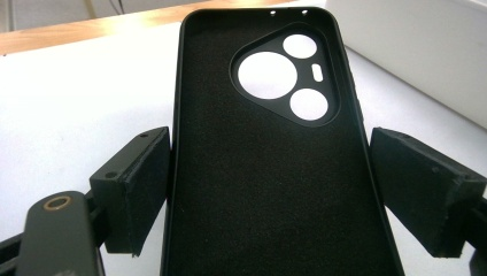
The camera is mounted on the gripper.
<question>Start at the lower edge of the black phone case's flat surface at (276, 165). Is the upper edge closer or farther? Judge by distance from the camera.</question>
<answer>farther</answer>
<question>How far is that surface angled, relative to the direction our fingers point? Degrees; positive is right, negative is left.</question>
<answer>-1</answer>
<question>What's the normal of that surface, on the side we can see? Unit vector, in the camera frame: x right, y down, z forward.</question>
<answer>x=-0.02, y=-0.44, z=-0.90</answer>
